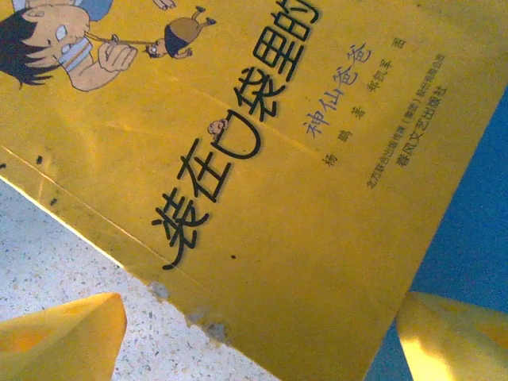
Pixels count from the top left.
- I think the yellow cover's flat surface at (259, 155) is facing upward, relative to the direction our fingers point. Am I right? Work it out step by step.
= Normal (right, down, forward): x=-0.11, y=-0.29, z=-0.95
Fingers: x=0.01, y=-0.43, z=0.90
Result: yes
